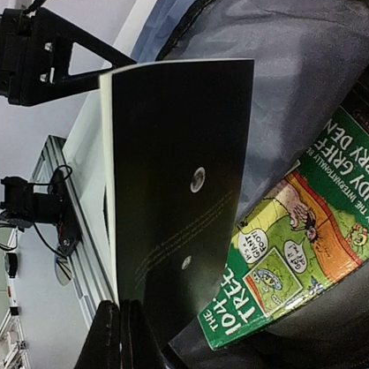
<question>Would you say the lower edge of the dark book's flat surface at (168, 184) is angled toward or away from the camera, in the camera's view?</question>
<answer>Away</answer>
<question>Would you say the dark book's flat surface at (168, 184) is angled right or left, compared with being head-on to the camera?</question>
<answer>Right</answer>
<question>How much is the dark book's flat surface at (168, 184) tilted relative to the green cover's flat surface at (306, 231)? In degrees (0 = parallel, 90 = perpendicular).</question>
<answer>69 deg</answer>
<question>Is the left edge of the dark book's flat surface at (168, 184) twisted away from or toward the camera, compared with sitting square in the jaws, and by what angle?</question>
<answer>47 deg toward</answer>
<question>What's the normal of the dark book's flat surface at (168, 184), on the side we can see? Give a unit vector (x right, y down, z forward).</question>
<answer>[0.84, 0.30, -0.46]</answer>
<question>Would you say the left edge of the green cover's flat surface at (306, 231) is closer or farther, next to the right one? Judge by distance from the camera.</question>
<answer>Farther</answer>
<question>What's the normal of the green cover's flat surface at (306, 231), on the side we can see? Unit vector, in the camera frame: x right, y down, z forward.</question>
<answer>[-0.74, -0.13, -0.66]</answer>
